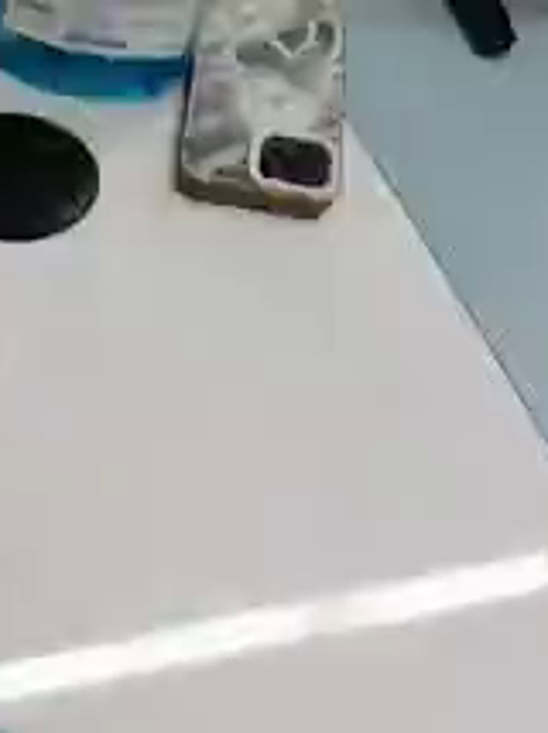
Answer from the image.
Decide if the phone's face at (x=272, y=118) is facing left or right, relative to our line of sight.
right
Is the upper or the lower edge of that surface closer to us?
lower
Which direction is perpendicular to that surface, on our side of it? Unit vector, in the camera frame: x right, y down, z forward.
[0.40, -0.66, -0.64]
